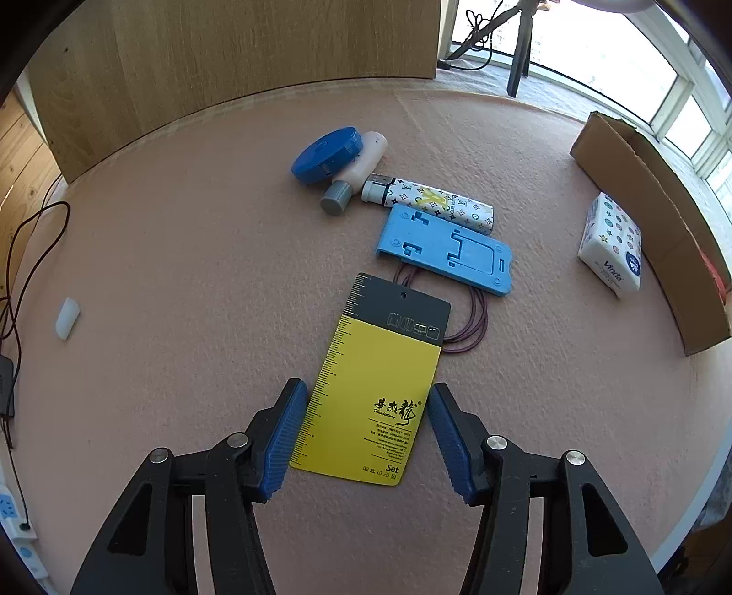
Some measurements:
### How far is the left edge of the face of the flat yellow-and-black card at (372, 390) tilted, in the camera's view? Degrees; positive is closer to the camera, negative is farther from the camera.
3

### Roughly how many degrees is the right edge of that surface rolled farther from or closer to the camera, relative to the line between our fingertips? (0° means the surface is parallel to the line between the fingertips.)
Farther by 1 degree.

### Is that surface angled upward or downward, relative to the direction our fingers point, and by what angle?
Up by 34 degrees.

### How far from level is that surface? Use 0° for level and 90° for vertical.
3 degrees.

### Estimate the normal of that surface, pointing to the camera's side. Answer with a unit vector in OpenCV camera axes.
x=0.03, y=-0.37, z=-0.93

